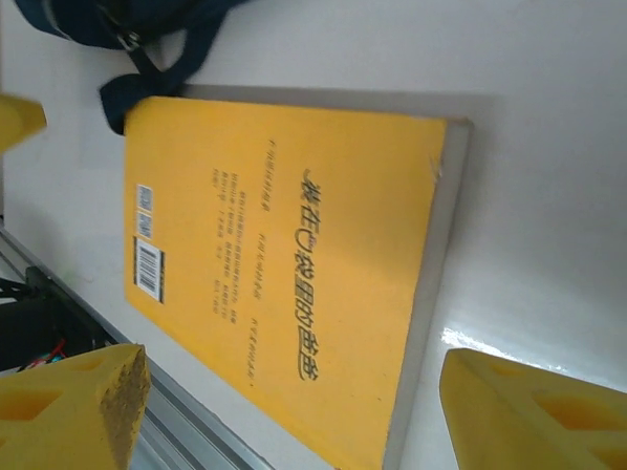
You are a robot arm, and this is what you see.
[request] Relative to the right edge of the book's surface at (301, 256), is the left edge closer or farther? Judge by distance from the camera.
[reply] farther
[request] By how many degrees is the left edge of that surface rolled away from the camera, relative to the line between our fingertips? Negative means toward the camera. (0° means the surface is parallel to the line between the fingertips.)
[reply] 42
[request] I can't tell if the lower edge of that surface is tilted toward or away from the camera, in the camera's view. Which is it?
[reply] away from the camera
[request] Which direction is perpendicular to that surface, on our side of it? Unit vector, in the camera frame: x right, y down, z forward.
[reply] (-0.63, 0.13, -0.77)
